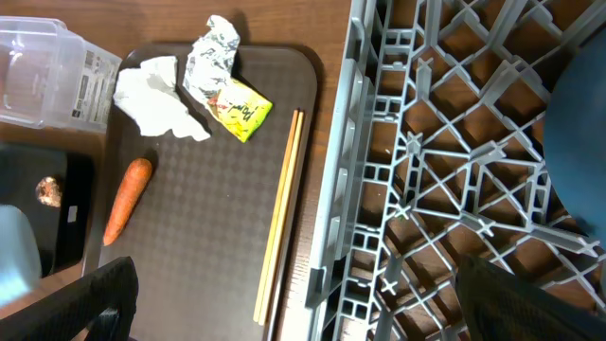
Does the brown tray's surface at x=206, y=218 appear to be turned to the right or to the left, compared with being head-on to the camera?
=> Left
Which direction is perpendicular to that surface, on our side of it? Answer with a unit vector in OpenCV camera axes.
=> x=-0.34, y=-0.06, z=-0.94
